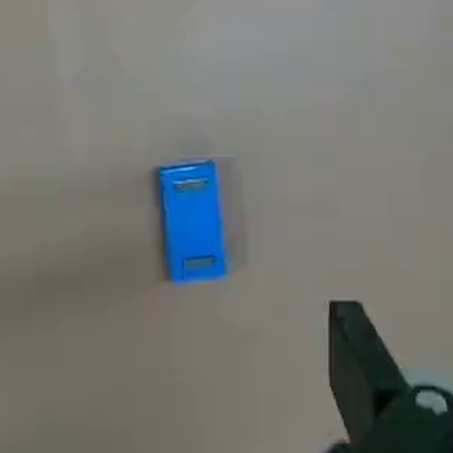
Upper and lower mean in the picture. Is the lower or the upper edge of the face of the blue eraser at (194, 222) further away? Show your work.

Normal (right, down, forward): [0.11, 0.26, -0.96]
Result: The lower edge.

